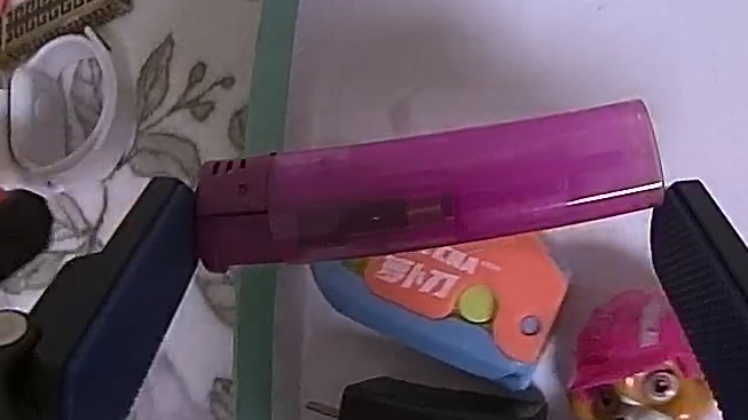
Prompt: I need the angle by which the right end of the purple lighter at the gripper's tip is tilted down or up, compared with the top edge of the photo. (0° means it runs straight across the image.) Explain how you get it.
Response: Ends: right column 658, row 150; left column 194, row 220
Result: Up by 9 degrees

